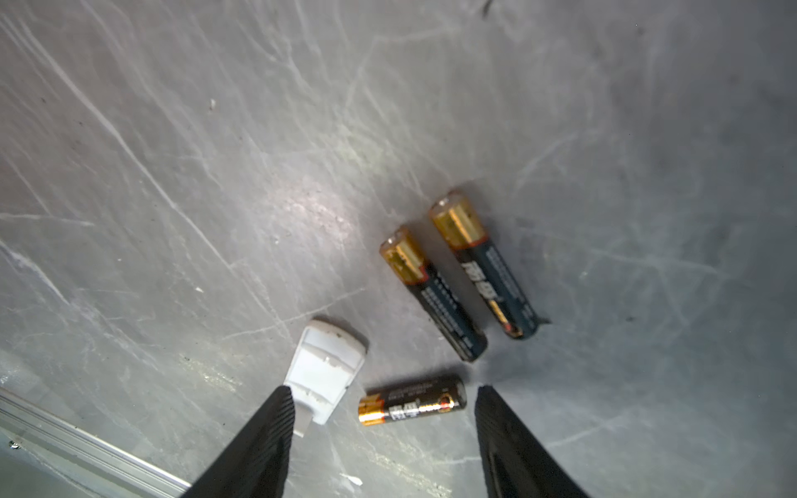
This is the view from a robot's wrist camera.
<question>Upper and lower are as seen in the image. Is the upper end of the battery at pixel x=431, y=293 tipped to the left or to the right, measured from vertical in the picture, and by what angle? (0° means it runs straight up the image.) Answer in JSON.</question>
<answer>{"direction": "left", "degrees": 36}</answer>
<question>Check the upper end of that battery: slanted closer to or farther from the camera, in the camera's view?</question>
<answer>closer</answer>
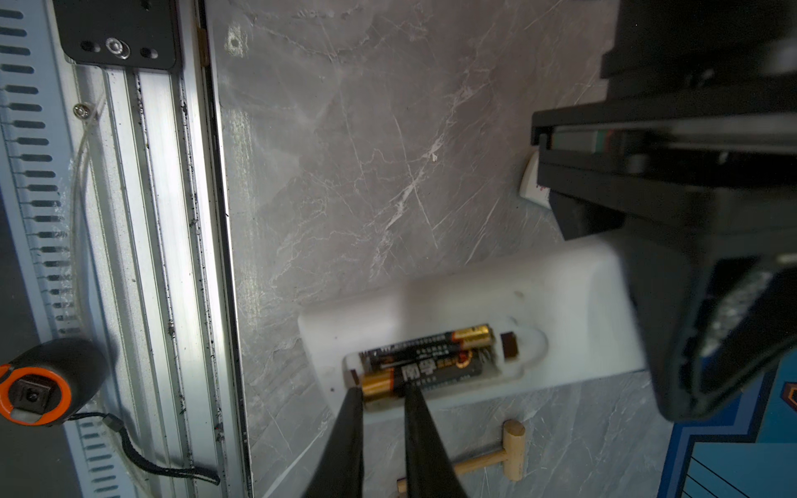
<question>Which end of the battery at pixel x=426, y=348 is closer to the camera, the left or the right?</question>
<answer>right</answer>
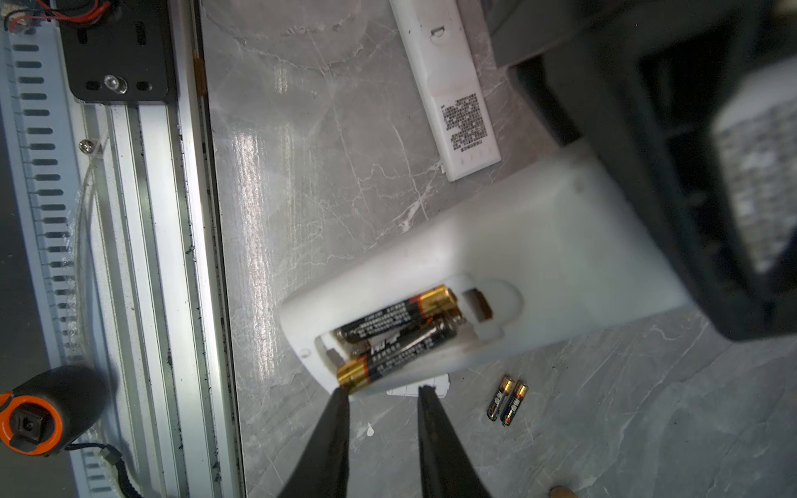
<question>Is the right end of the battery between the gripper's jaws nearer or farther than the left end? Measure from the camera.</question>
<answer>nearer</answer>
